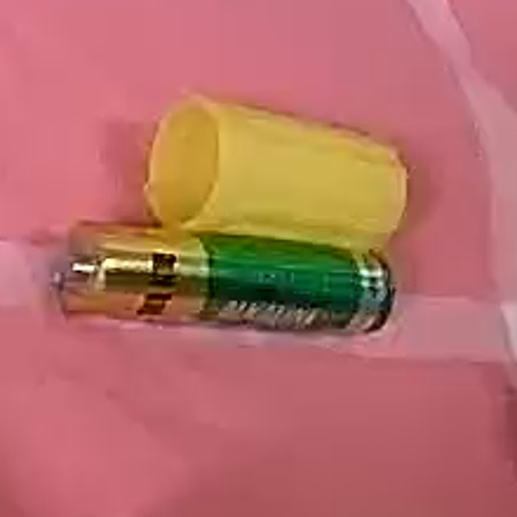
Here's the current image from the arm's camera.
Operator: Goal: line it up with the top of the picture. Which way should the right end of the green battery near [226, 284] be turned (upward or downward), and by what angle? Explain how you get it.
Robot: Ends: right [394, 294]; left [57, 273]
Result: turn it upward by 4°
